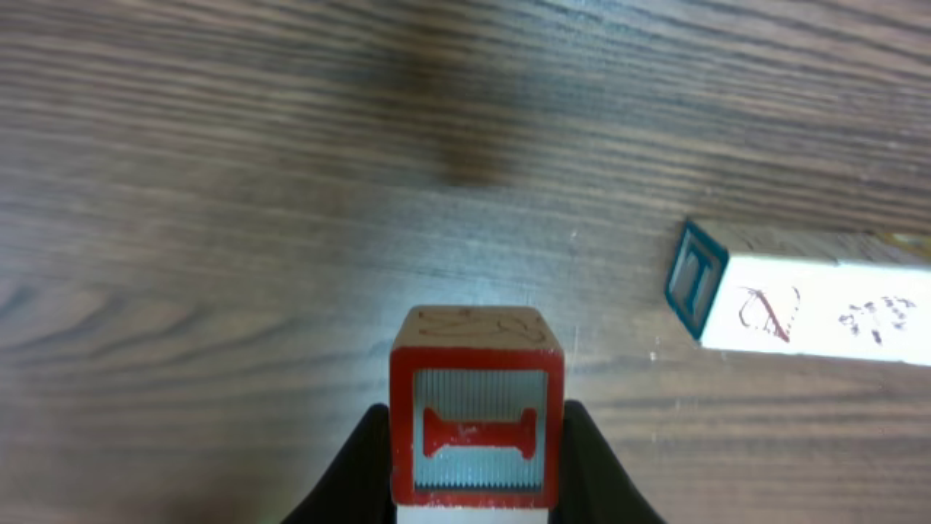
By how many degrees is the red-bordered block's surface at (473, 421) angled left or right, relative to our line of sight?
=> 0 deg.
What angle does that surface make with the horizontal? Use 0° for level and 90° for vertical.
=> 22 deg.
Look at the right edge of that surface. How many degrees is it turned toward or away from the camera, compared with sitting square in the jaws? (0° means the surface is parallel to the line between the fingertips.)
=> 0 deg.
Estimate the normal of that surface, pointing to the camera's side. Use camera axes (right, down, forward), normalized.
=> (-0.01, 0.06, -1.00)
